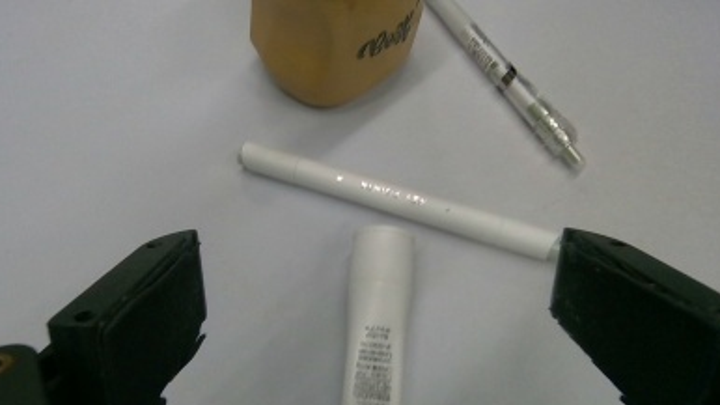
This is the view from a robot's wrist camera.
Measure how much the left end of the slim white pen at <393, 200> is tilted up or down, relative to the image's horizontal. 17 degrees up
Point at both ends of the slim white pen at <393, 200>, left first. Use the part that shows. <239, 153> and <559, 251>
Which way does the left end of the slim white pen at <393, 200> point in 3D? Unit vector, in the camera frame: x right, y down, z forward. [-0.95, -0.30, 0.09]
